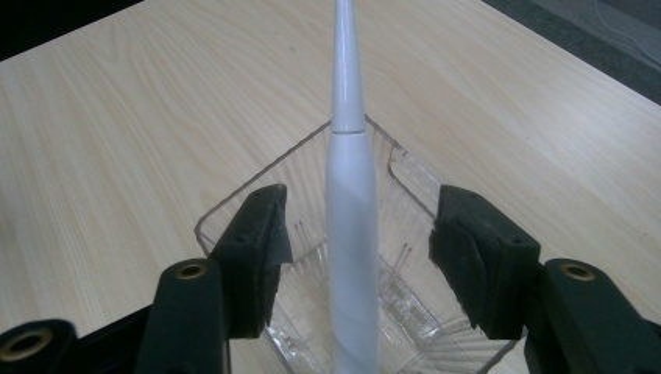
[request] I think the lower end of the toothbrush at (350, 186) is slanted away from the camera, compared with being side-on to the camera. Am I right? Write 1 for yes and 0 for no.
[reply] 1
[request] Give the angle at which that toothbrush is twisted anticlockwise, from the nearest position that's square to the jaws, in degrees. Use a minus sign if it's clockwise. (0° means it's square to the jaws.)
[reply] 3
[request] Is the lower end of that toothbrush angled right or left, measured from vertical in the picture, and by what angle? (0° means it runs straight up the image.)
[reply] 2 deg right
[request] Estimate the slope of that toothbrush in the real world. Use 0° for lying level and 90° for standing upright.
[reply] 39 deg
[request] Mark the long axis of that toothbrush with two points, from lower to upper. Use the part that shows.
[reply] (357, 373) and (343, 0)
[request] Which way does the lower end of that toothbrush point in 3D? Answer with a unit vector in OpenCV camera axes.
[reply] [0.05, 0.98, 0.19]
